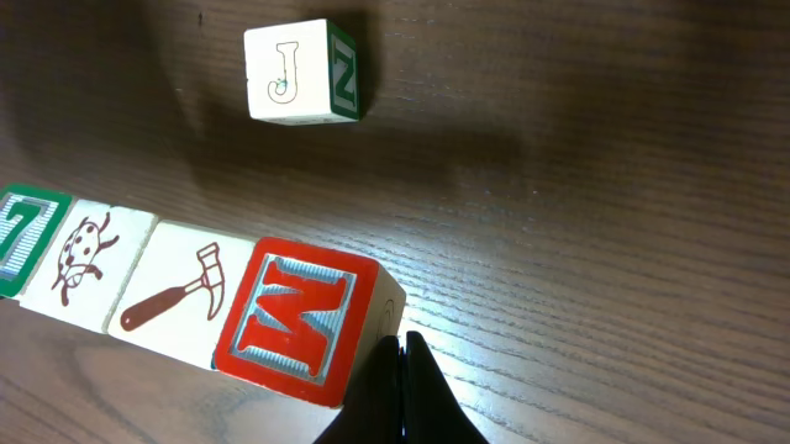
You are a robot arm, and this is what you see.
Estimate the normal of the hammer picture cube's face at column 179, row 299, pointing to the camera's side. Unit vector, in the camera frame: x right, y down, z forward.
x=-0.22, y=-0.36, z=-0.91

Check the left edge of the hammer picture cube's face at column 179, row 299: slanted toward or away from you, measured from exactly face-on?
away from me

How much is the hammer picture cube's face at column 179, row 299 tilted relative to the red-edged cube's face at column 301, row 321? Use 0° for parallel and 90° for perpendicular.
2°

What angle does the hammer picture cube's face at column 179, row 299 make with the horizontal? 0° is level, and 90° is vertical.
30°

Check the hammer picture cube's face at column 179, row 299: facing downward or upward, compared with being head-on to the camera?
upward

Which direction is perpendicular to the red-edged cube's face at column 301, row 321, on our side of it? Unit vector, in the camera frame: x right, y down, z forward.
x=-0.19, y=-0.37, z=-0.91

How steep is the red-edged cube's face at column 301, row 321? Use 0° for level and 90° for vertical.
30°

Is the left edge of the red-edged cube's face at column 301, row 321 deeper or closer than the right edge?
deeper

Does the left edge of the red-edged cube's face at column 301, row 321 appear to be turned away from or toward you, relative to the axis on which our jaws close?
away from me

